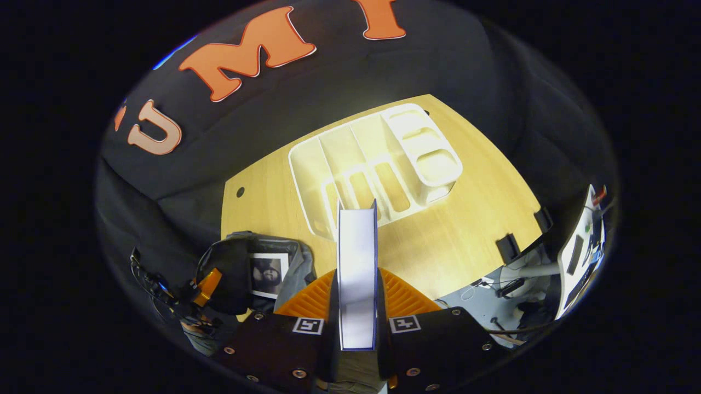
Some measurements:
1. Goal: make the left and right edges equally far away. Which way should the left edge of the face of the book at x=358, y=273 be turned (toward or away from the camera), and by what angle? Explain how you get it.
Normal (right, down, forward): [-0.04, -0.35, -0.93]
Result: 0°
